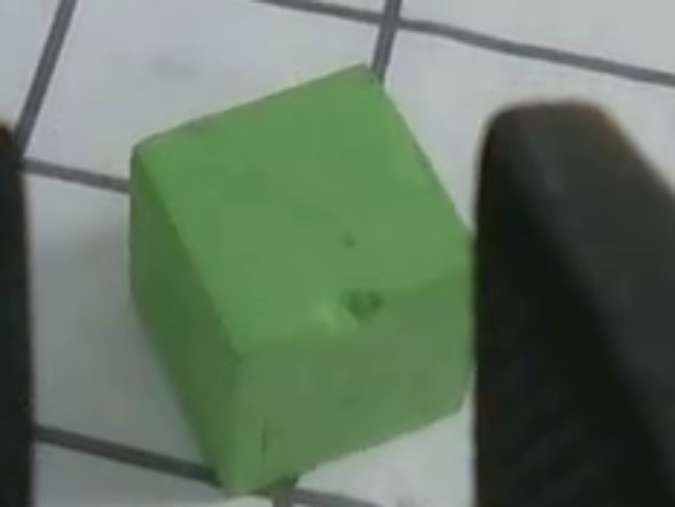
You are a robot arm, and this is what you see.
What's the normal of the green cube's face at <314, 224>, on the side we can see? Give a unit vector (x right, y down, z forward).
[0.10, -0.52, -0.85]
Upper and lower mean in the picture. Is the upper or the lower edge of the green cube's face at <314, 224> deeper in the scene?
Upper.
